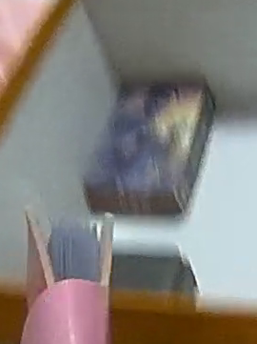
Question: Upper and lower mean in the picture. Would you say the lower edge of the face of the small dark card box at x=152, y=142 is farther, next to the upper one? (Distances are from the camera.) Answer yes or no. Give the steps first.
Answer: Normal (right, down, forward): (-0.32, -0.64, -0.70)
Result: no

